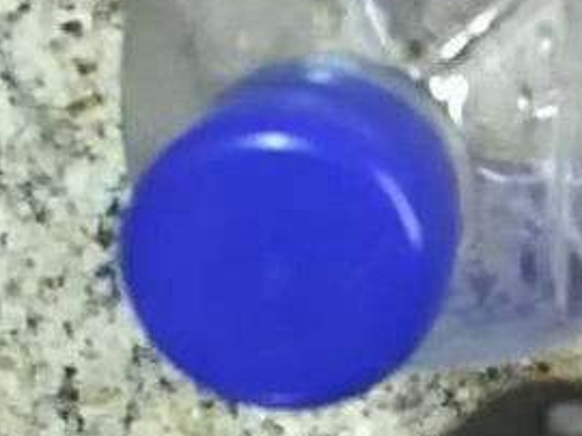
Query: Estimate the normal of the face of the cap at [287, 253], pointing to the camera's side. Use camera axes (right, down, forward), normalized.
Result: [-0.21, 0.27, -0.94]
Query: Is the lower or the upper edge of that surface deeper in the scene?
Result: The lower edge
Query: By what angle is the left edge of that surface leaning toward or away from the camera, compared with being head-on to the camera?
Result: 13° away from the camera
